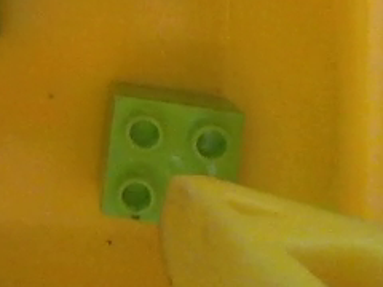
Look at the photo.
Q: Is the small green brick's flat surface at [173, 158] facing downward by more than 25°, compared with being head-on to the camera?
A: no
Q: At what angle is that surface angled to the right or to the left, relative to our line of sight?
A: right by 7°
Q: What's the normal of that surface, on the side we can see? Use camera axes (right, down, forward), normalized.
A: [0.14, 0.24, -0.96]
